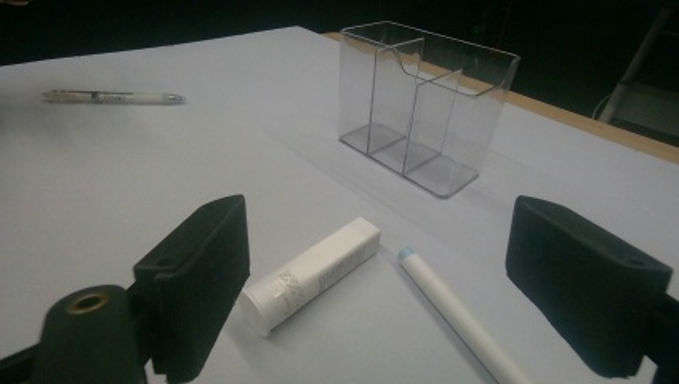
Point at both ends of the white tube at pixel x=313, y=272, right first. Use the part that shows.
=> x=376, y=226 and x=244, y=321
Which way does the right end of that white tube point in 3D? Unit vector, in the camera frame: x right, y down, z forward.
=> [0.68, -0.38, 0.62]
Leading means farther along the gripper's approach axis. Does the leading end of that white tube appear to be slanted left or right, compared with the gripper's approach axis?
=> Right.
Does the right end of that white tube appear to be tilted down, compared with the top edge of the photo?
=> Nope.
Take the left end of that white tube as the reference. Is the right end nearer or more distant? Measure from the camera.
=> More distant.
